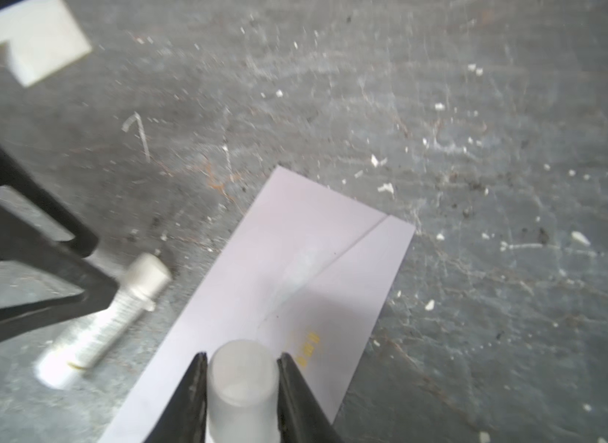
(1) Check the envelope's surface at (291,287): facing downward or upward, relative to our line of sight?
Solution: Up.
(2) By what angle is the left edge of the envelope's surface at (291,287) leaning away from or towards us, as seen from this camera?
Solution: Towards by 1 degree.
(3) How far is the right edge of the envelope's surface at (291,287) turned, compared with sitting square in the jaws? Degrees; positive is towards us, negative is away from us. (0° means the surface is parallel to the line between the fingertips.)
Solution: 10
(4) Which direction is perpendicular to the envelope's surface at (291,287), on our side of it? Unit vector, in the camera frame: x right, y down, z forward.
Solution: (0.05, -0.42, -0.91)
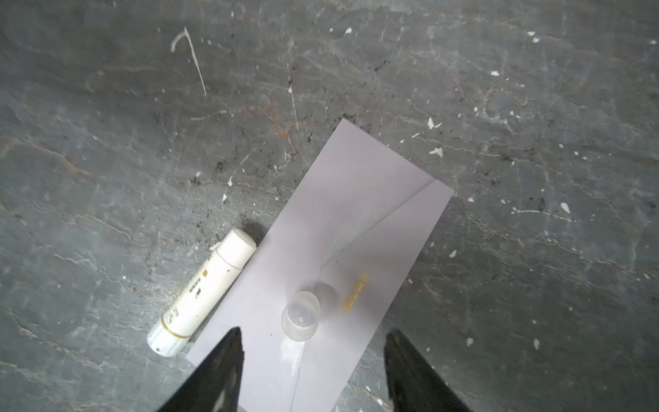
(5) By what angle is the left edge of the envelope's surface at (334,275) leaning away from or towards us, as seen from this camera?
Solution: Towards by 4 degrees.
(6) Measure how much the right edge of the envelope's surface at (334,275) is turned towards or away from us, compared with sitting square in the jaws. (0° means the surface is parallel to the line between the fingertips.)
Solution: Towards by 1 degree.
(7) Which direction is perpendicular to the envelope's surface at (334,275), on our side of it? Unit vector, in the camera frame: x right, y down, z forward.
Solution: (0.05, -0.16, -0.99)
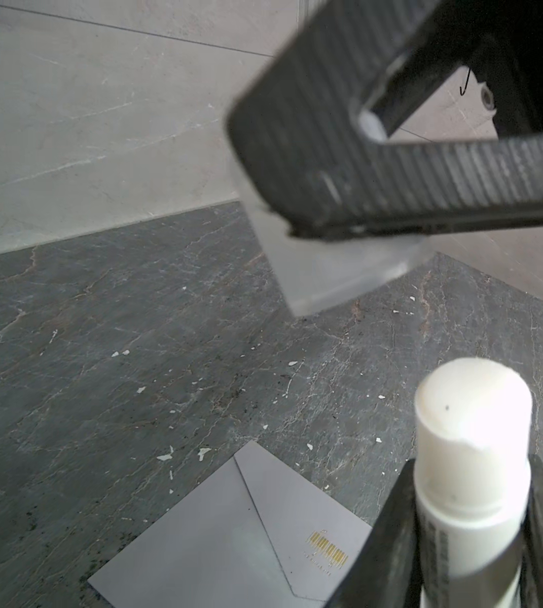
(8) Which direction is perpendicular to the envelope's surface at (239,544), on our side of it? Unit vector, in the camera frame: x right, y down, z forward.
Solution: (-0.01, -0.80, -0.61)
